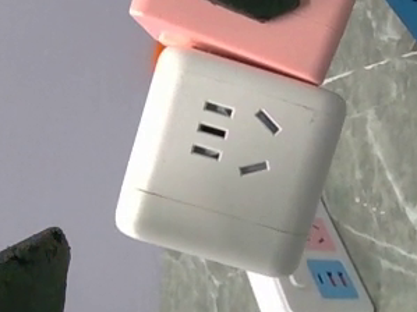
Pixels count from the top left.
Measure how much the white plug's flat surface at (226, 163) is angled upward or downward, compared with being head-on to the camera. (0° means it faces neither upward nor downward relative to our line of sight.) 4 degrees down
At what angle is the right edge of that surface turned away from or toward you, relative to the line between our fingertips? 3 degrees away
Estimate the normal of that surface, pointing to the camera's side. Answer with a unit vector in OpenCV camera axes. x=-0.05, y=0.07, z=-1.00
